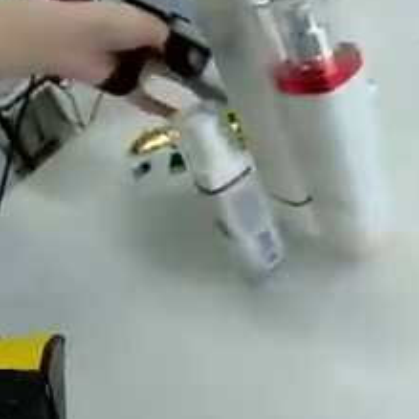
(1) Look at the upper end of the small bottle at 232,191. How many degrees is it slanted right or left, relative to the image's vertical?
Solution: left by 25°
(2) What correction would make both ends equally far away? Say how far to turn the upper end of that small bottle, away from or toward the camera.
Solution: turn it away from the camera by 31°
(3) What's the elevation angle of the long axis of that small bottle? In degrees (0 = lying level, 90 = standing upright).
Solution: 85°
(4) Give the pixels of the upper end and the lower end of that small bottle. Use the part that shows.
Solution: 193,108 and 272,274
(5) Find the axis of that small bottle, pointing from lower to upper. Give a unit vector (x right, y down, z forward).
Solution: (-0.40, -0.77, -0.50)
